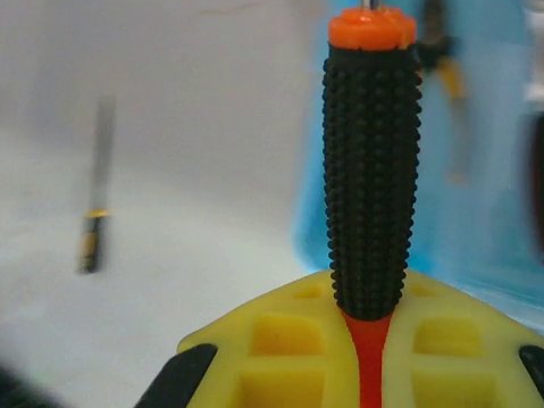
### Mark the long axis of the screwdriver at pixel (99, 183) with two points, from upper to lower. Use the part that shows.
(107, 96) and (91, 273)

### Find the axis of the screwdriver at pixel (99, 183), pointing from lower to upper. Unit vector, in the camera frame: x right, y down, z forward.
(0.07, -0.99, -0.13)

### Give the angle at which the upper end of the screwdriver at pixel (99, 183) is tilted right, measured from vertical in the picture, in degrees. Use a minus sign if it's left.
5

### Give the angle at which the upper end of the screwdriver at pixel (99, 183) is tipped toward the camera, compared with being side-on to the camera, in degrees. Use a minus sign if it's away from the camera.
6

